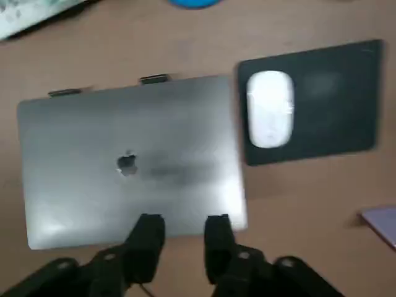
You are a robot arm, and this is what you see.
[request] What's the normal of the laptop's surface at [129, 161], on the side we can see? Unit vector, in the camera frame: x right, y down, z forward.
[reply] x=-0.05, y=-0.04, z=-1.00
